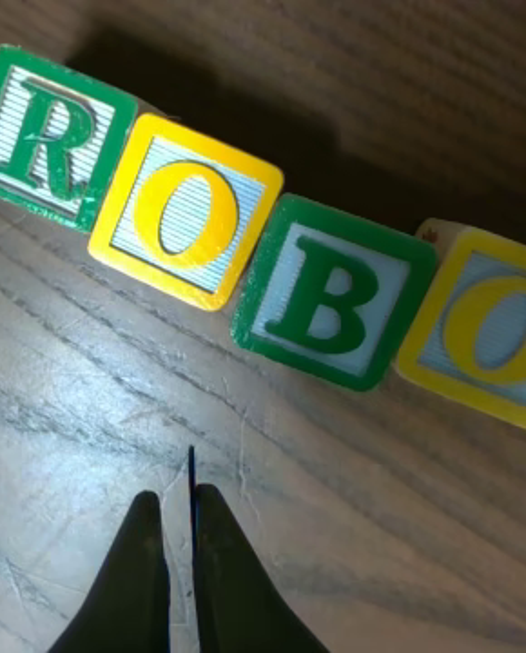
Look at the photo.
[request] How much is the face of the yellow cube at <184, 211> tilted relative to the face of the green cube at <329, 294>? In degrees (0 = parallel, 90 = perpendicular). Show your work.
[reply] Normal (right, down, forward): x=-0.04, y=0.21, z=-0.98
Other normal: x=-0.05, y=0.21, z=-0.98
Result: 1°
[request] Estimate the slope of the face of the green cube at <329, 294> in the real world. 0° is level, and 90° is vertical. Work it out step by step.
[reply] Normal (right, down, forward): x=-0.05, y=0.21, z=-0.98
Up: x=-0.04, y=0.22, z=-0.98
Result: 0°
